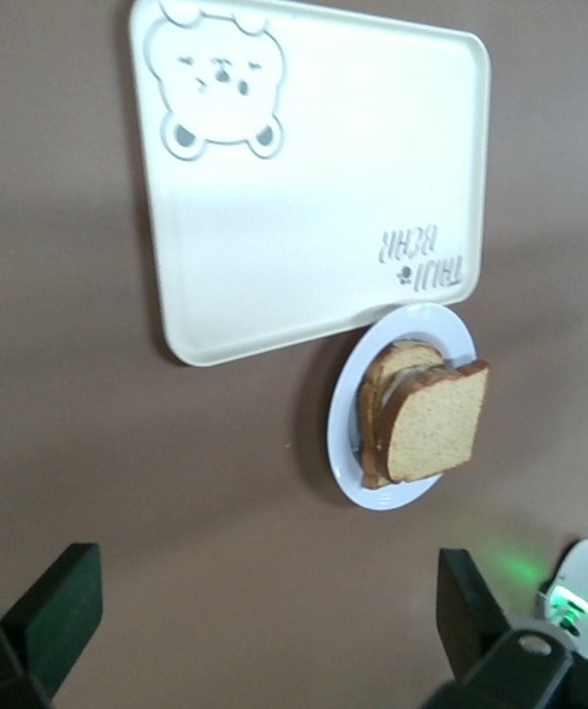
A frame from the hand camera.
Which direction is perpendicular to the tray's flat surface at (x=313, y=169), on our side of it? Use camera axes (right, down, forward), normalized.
(0.60, 0.21, -0.77)
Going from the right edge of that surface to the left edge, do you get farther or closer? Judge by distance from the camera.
Closer
